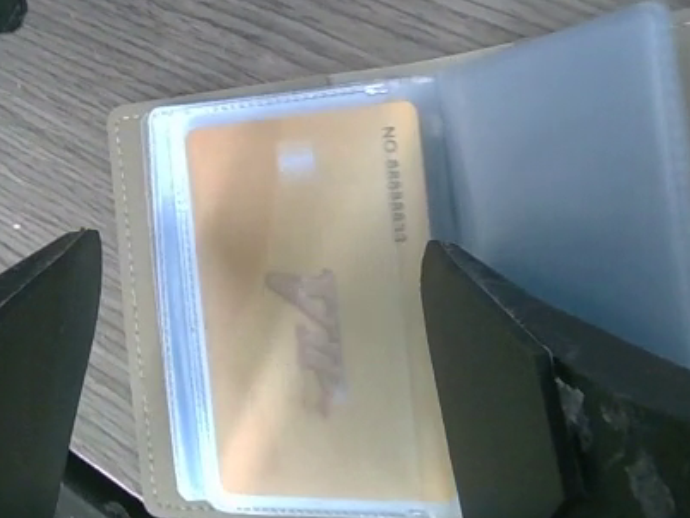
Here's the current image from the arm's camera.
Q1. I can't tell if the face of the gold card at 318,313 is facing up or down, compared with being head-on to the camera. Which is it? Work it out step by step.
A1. Normal (right, down, forward): (-0.17, 0.11, -0.98)
Result: down

